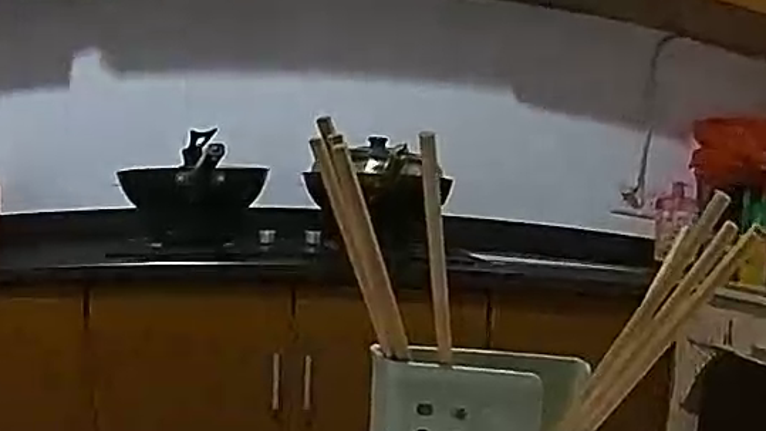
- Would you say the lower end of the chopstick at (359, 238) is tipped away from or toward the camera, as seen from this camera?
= away from the camera
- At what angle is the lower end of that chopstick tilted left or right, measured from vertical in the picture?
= 18° right
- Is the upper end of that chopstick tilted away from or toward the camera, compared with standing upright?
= toward the camera
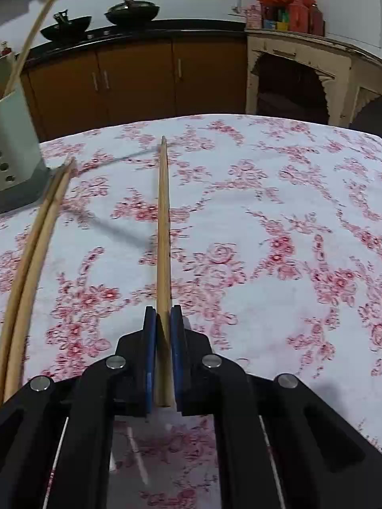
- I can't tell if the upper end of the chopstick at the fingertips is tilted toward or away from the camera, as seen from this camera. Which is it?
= away from the camera
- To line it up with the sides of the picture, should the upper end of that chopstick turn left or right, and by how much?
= 0°
